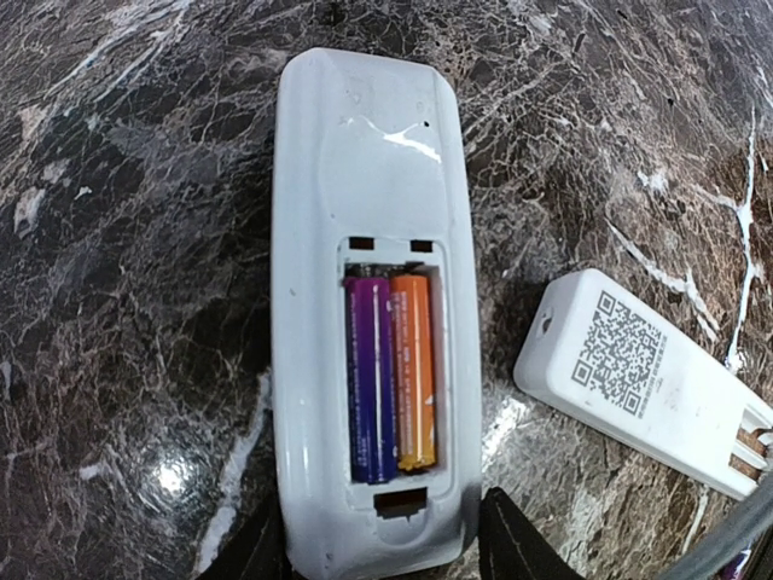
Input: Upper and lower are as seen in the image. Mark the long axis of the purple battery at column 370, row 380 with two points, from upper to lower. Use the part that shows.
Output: column 366, row 277 and column 374, row 483
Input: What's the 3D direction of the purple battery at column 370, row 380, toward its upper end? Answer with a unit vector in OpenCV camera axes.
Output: (-0.04, -0.99, 0.14)
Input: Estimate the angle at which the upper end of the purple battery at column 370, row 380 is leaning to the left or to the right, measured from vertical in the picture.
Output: to the left by 2 degrees
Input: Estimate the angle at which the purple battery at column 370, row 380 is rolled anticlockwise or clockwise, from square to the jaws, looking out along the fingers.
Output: anticlockwise by 2 degrees
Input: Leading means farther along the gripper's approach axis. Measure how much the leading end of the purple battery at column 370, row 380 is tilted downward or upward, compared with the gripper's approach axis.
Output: upward by 58 degrees
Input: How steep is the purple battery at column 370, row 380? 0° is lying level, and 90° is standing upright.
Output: 1 degree
